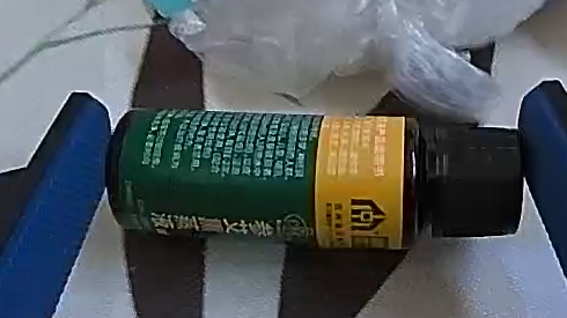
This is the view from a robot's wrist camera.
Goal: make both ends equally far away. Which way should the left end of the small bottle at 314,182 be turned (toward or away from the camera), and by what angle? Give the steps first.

Ends: left 107,160; right 521,189
Axis, right to left (right, down, forward): [-0.99, -0.08, 0.12]
Result: turn it toward the camera by 5°

